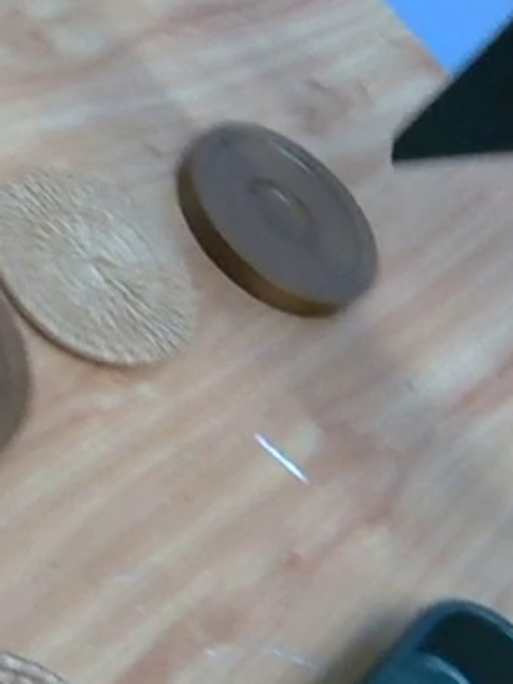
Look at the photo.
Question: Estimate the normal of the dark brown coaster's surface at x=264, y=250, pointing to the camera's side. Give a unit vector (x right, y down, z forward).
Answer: (0.62, -0.55, -0.56)

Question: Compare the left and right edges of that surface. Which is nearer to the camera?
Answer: Left

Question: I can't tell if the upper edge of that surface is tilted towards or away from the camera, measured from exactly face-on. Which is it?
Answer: Away

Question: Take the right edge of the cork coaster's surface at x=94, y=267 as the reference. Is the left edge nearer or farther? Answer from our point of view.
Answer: Nearer

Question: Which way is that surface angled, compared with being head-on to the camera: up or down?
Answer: Up

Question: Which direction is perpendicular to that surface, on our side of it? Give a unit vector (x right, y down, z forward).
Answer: (0.59, -0.58, -0.56)

